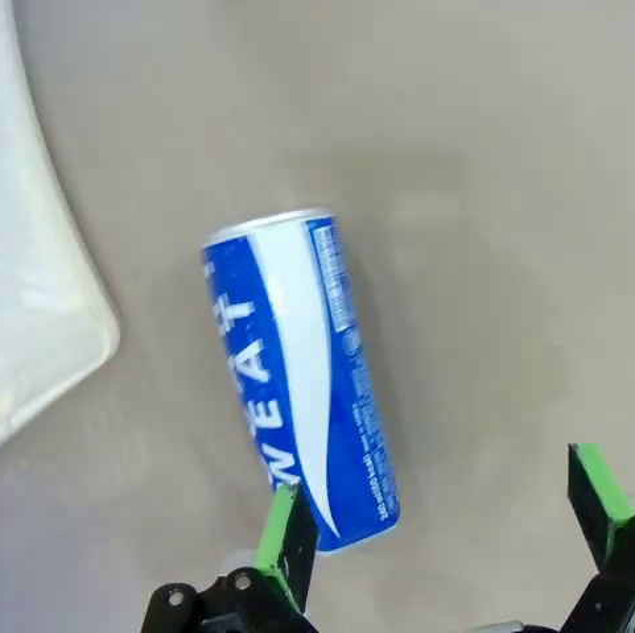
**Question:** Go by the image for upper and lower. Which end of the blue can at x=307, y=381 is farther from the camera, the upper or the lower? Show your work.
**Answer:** Ends: upper x=260, y=219; lower x=363, y=540
Axis, lower to upper (right, down, forward): [-0.27, -0.95, -0.14]
Result: Lower

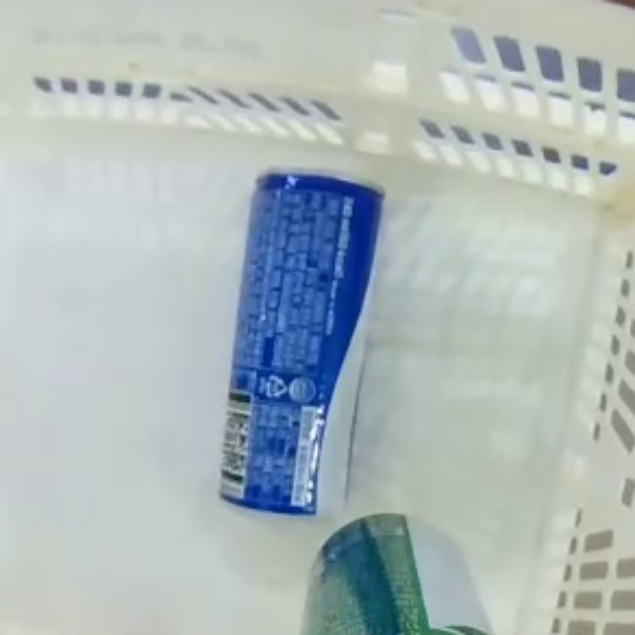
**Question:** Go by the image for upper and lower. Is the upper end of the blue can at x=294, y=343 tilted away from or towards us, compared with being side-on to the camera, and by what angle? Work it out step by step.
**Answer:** Ends: upper x=324, y=175; lower x=267, y=512
Axis, lower to upper (right, down, forward): [0.17, -0.98, 0.10]
Result: 4 deg away

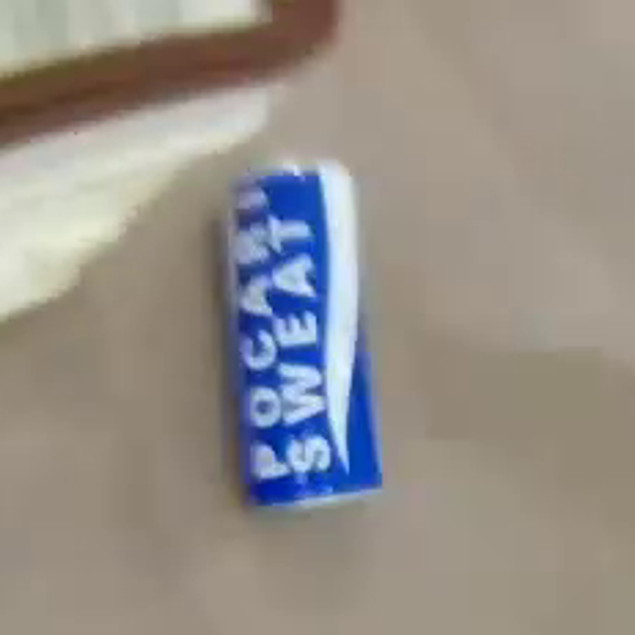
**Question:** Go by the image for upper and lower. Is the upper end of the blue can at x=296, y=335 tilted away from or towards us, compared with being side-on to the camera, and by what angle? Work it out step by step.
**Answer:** Ends: upper x=291, y=165; lower x=308, y=505
Axis, lower to upper (right, down, forward): [-0.07, -0.99, 0.15]
Result: 8 deg away

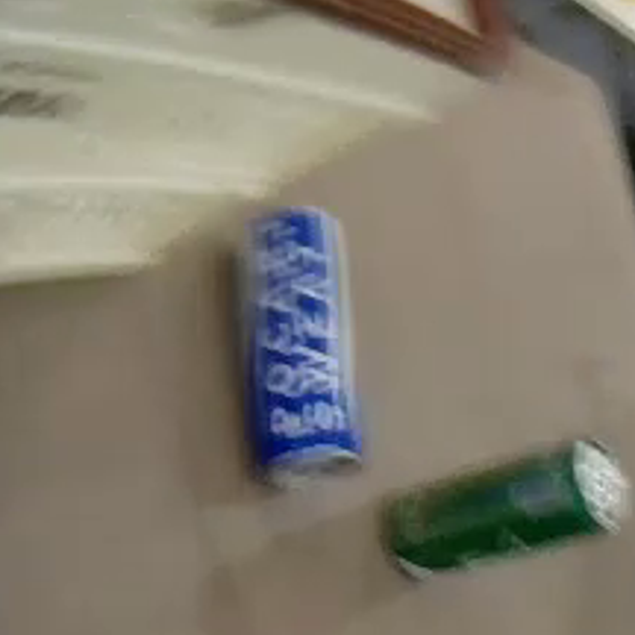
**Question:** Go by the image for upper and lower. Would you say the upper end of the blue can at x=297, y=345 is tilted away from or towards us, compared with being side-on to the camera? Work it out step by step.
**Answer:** Ends: upper x=295, y=208; lower x=304, y=481
Axis, lower to upper (right, down, forward): [-0.06, -0.91, 0.41]
Result: Away

